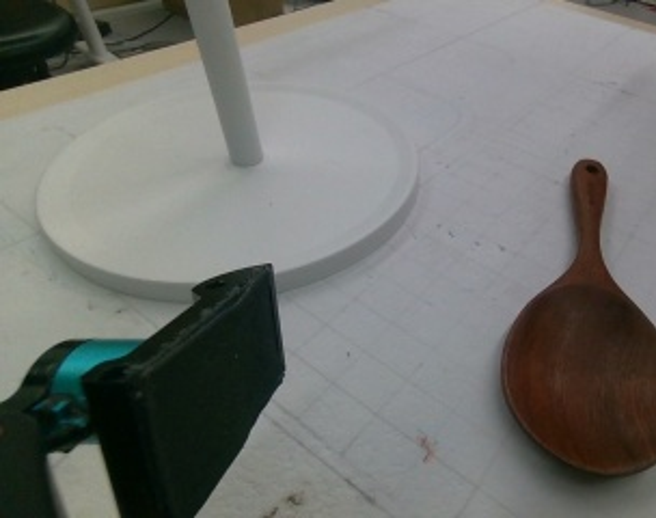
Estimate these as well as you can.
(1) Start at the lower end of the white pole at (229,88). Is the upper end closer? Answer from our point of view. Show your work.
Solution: Ends: upper (208,0); lower (248,165)
Axis, lower to upper (right, down, forward): x=-0.10, y=-0.73, z=-0.68
Result: yes
